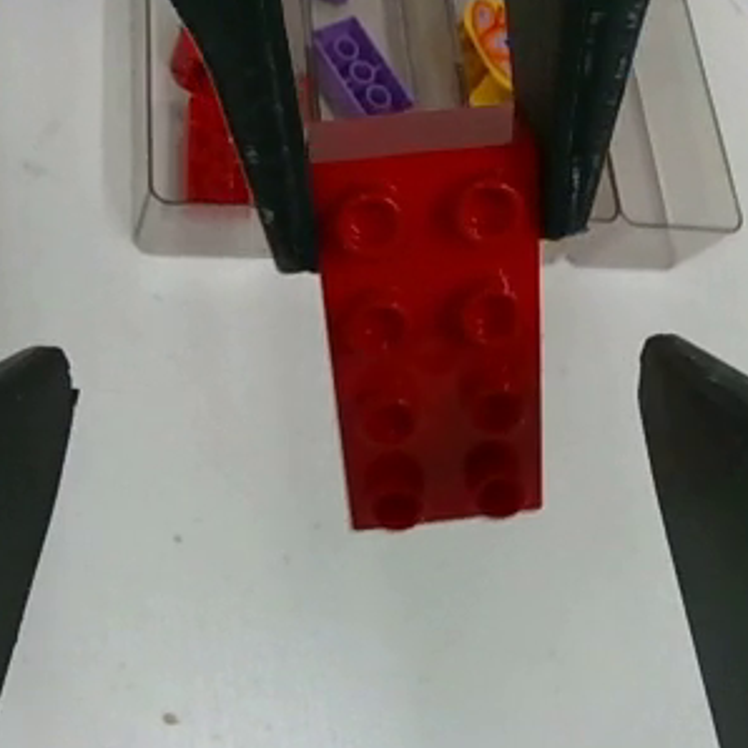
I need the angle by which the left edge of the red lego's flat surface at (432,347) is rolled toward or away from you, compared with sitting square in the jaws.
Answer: toward me by 6 deg
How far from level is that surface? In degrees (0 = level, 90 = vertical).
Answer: 48 deg
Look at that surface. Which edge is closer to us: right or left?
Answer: the left edge
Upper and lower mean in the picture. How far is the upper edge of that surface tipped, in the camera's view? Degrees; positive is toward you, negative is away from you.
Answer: 29
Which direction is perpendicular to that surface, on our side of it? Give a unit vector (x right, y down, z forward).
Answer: [0.09, 0.50, -0.86]
